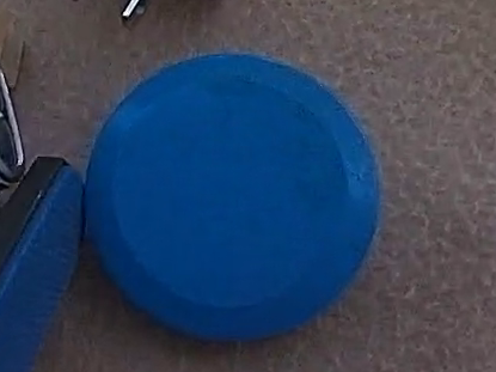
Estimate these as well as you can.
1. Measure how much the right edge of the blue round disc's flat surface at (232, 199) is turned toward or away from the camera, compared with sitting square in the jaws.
Away by 1 degree.
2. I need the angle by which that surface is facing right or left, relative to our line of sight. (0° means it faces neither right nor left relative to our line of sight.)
Left by 3 degrees.
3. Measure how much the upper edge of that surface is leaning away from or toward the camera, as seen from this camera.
Away by 2 degrees.
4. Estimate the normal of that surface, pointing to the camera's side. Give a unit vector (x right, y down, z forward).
[-0.04, -0.05, -1.00]
